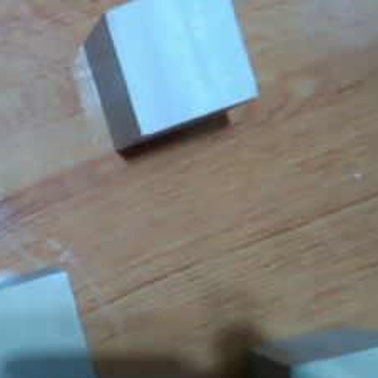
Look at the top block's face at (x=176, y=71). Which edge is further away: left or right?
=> Right
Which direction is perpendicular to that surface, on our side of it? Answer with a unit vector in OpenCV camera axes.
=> [0.30, -0.05, -0.95]
